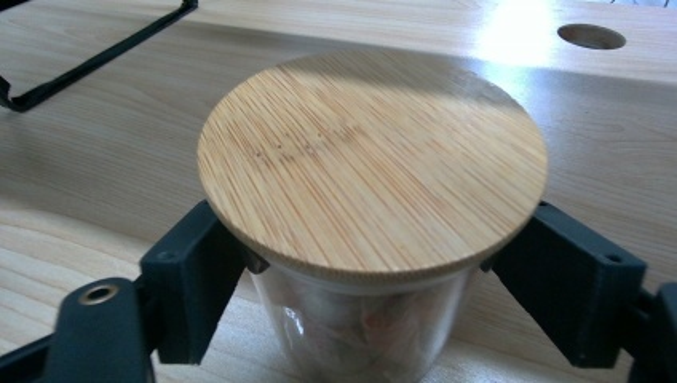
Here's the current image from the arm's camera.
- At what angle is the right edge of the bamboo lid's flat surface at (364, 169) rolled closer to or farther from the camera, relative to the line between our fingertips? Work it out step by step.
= Normal (right, down, forward): (-0.02, -0.65, -0.76)
Line between the fingertips: (1.00, 0.01, 0.01)
Result: 2° closer to the camera
